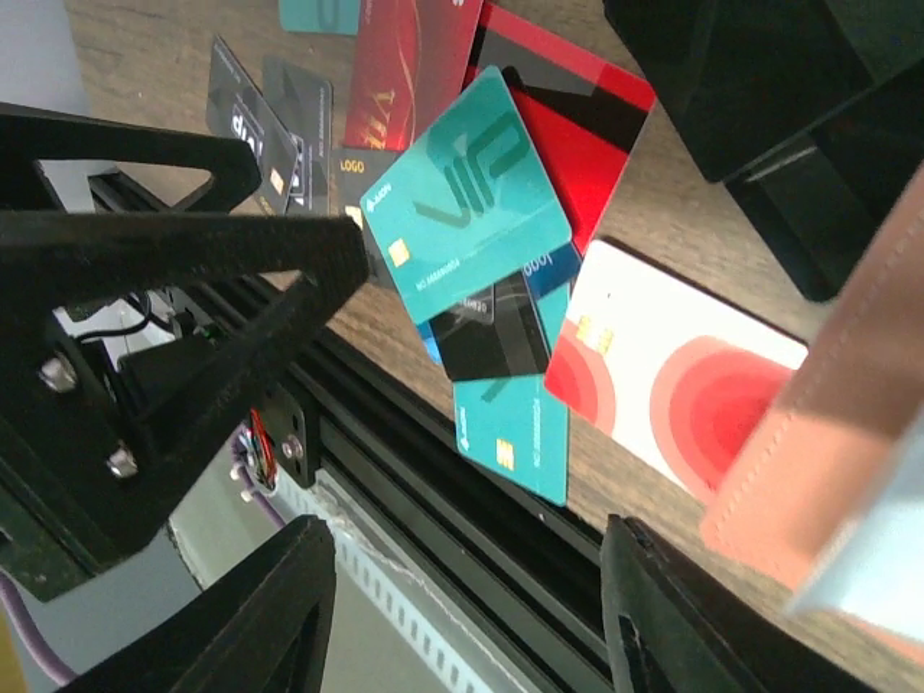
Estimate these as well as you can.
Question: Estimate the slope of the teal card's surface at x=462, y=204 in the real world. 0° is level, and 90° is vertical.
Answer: 1 deg

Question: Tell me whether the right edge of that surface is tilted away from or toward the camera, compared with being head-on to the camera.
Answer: Toward

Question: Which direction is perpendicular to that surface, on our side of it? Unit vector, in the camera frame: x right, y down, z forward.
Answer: x=-0.69, y=0.32, z=-0.65

